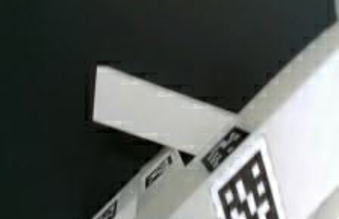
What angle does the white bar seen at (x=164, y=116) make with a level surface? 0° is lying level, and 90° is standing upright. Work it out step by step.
Ends: right (x=233, y=134); left (x=94, y=97)
Axis, left to right (right, down, forward): x=0.99, y=0.15, z=0.02
Up: x=0.03, y=0.10, z=-0.99
Result: 1°
